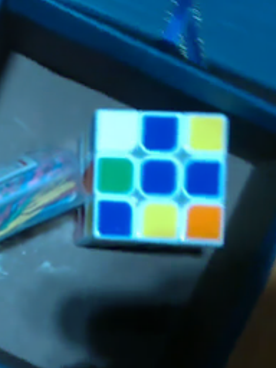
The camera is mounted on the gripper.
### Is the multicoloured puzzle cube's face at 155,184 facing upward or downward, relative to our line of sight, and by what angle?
Upward by 9 degrees.

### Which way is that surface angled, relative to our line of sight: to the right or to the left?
To the right.

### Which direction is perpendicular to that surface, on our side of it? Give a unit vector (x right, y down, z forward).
[0.22, -0.15, -0.96]

